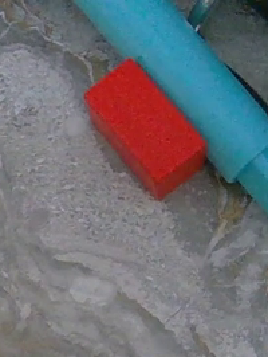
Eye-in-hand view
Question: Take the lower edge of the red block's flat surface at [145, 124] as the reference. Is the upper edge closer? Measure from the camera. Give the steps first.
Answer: Normal (right, down, forward): (-0.08, -0.34, -0.94)
Result: no

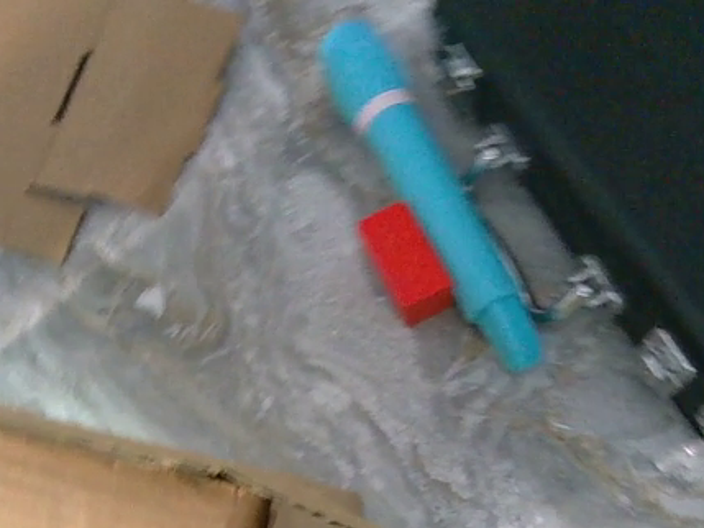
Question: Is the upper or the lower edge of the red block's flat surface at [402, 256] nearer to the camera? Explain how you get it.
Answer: Normal (right, down, forward): (-0.17, -0.45, -0.88)
Result: the lower edge

